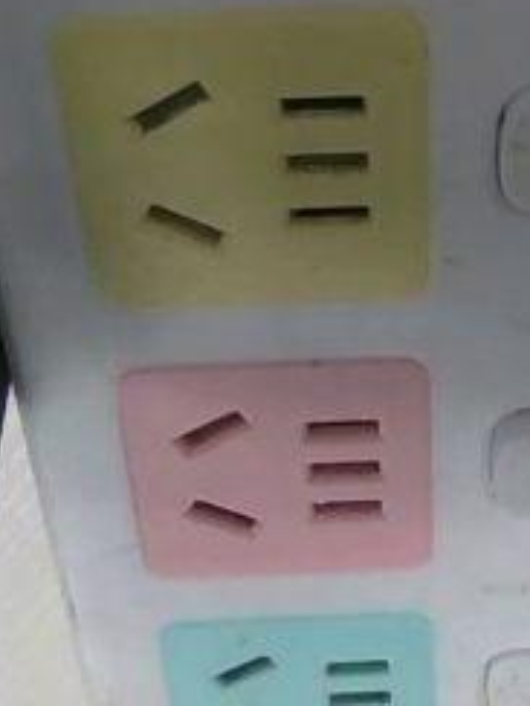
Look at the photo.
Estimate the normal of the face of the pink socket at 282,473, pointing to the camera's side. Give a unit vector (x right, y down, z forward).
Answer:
[-0.05, 0.64, -0.76]
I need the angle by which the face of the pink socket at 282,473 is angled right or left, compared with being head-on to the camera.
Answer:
3° left
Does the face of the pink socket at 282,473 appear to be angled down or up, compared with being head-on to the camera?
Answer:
down
